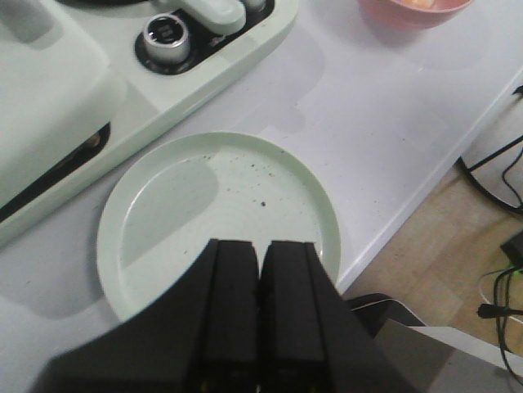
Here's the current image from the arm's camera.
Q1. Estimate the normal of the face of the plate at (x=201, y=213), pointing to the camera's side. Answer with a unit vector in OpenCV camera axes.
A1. (0.13, -0.32, -0.94)

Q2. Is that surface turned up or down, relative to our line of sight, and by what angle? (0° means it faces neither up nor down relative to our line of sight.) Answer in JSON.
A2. {"direction": "up", "degrees": 16}

